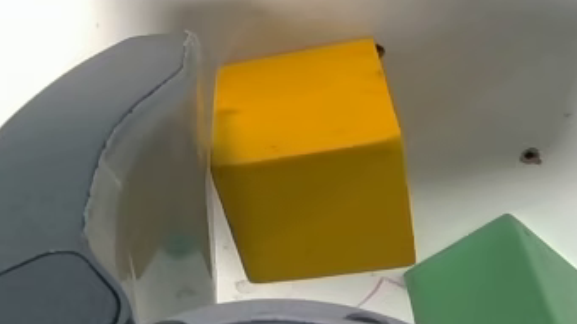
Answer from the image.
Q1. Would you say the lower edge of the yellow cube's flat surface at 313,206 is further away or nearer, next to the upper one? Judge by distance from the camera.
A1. further away

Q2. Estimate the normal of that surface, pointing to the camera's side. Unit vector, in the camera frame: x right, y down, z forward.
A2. (0.06, 0.60, -0.80)

